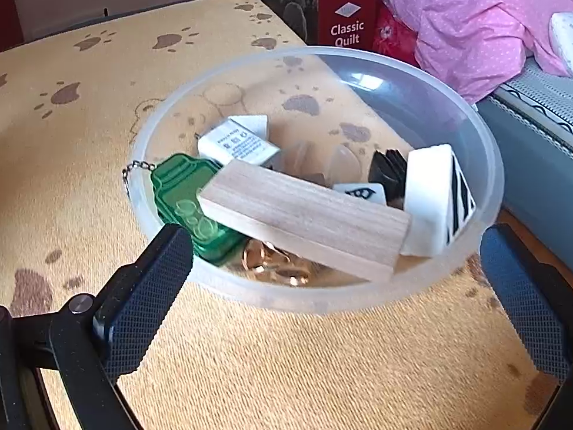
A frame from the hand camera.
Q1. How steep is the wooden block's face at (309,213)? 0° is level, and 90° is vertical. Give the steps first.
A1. Normal (right, down, forward): x=-0.06, y=-0.55, z=-0.83
Up: x=-0.06, y=-0.63, z=-0.78
Result: 5 degrees

